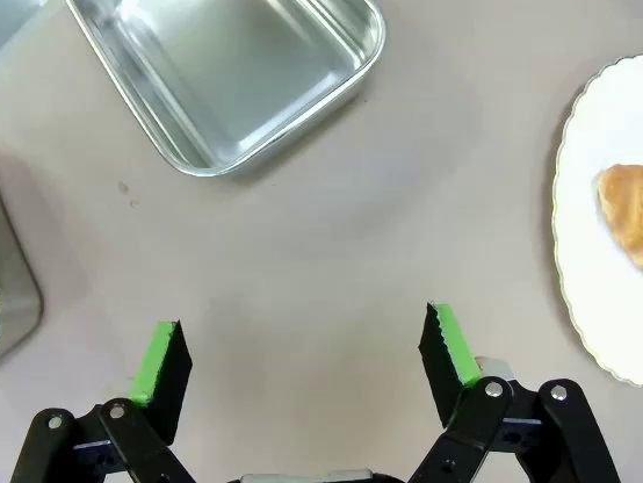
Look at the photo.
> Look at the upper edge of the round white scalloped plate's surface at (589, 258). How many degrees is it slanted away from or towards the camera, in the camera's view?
0°
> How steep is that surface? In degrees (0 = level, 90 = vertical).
5°
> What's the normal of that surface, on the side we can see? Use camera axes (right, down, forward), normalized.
(0.04, -0.03, -1.00)
